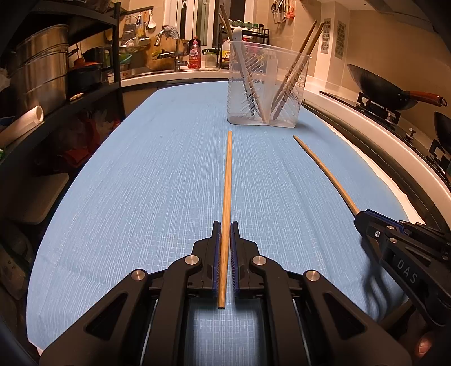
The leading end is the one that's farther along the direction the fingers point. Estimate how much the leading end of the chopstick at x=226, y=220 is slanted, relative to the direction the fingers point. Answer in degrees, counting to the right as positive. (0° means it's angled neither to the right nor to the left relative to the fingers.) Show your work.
Ends: upper x=230, y=130; lower x=221, y=308
Axis, lower to upper (right, down, forward): x=0.04, y=-0.63, z=0.77
Fingers: x=-0.01, y=-0.26, z=0.96
Result: 3
